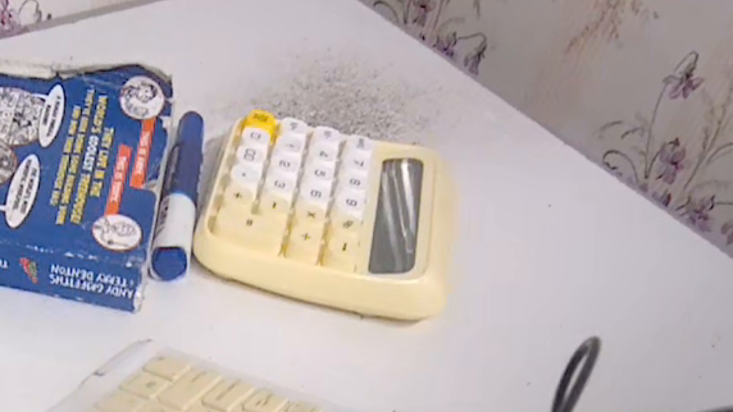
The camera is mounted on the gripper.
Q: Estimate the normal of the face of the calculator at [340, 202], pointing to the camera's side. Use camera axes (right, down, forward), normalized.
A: x=0.28, y=-0.82, z=-0.50
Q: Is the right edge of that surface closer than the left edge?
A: no
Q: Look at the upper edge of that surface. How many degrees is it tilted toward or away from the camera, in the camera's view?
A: 59° away
